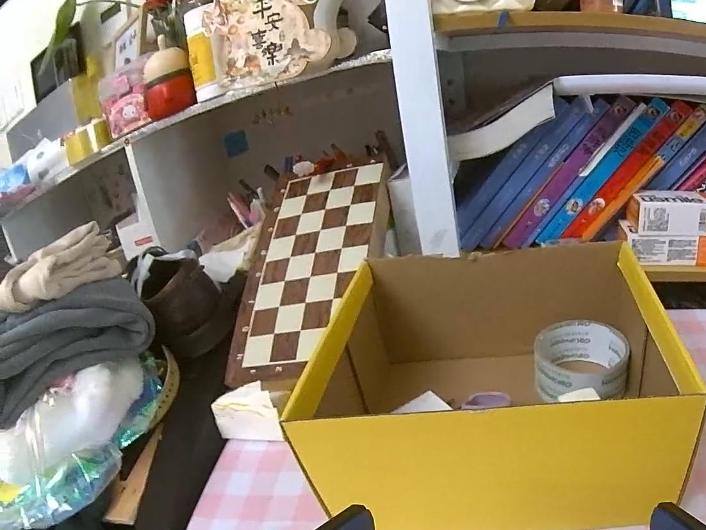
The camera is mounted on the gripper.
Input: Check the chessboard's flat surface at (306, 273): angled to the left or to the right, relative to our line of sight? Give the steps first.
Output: Normal (right, down, forward): [-0.34, -0.57, -0.75]
Result: left
